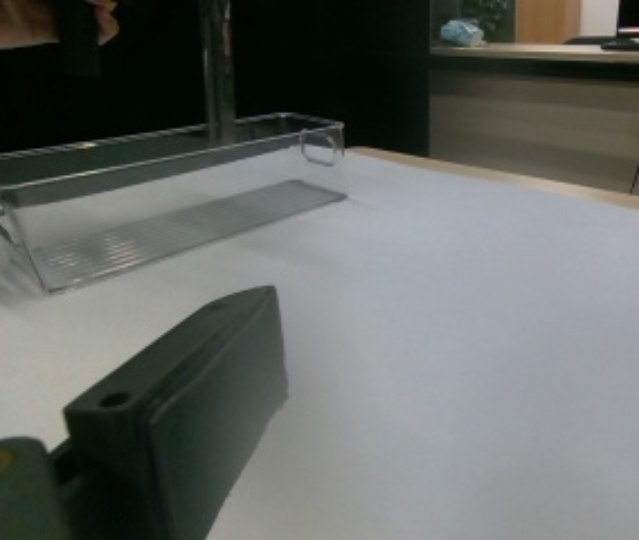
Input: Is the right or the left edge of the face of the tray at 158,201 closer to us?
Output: Left.
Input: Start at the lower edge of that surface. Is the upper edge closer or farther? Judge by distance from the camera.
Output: Closer.
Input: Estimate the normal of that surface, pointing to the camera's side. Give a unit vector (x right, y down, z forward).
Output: x=0.60, y=0.28, z=-0.75
